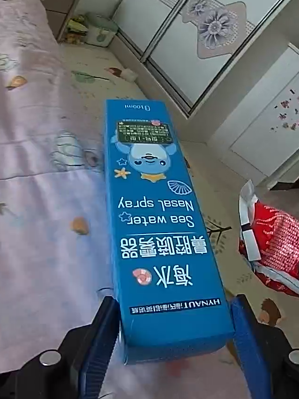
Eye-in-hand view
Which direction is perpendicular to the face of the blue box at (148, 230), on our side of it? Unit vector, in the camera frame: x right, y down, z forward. (0.10, -0.66, -0.74)
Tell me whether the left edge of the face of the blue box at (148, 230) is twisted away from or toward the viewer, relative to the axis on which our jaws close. Toward
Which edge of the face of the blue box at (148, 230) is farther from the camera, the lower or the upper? The upper edge
